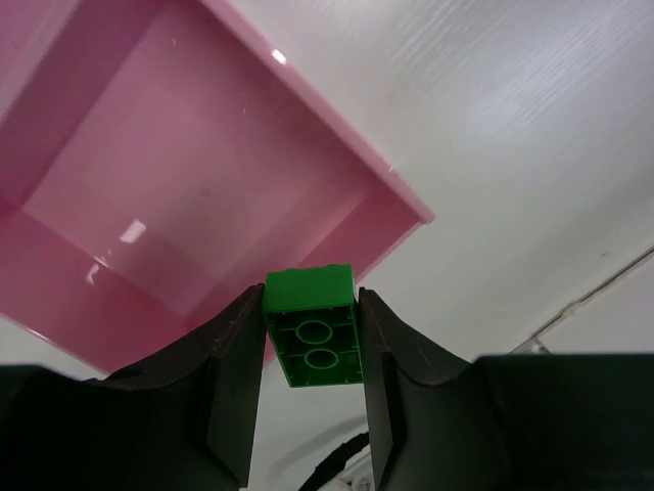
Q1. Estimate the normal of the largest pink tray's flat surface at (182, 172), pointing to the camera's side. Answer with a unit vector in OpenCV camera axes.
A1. (0.05, 0.42, -0.91)

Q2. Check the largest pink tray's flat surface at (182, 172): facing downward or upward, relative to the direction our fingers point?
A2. Upward.

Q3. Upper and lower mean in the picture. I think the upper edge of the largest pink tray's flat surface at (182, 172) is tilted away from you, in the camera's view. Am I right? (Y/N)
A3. N

